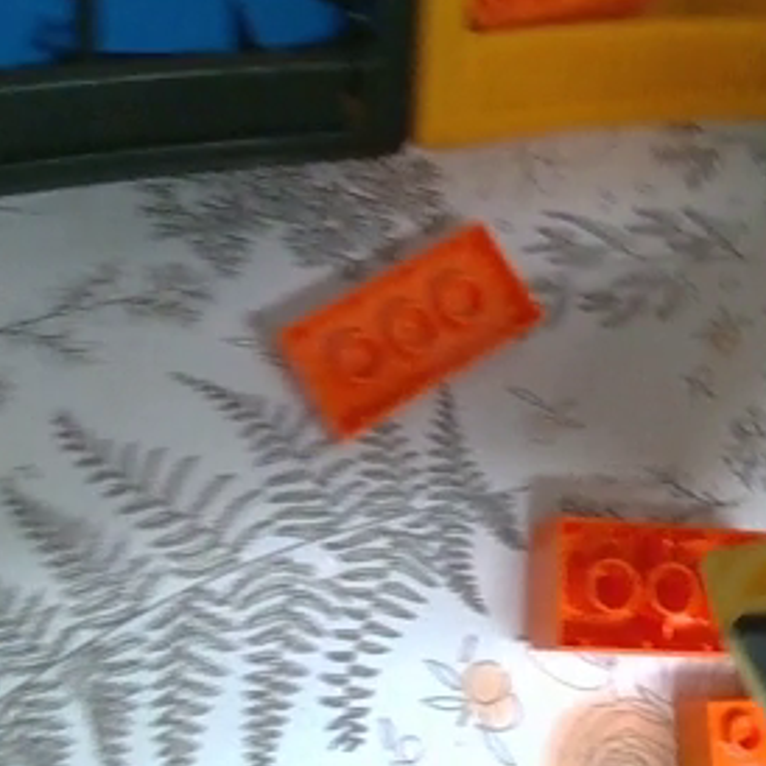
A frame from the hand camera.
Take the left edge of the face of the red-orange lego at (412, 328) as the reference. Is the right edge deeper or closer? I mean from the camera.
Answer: Deeper.
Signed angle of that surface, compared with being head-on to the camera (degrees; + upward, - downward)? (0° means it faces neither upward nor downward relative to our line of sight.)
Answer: 16
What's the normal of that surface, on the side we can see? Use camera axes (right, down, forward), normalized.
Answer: (0.21, -0.22, -0.95)
